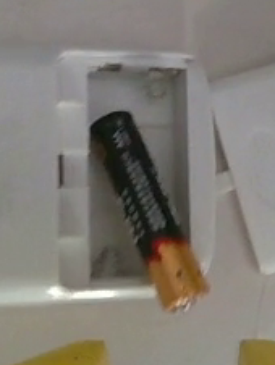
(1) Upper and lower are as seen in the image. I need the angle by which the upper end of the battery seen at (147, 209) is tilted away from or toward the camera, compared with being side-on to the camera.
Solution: Away from the camera by 12 deg
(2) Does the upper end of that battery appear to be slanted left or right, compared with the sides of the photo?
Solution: Left
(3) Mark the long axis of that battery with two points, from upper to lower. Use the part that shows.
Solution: (105, 115) and (190, 305)
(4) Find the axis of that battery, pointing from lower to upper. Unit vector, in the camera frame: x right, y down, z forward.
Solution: [-0.40, -0.89, 0.24]
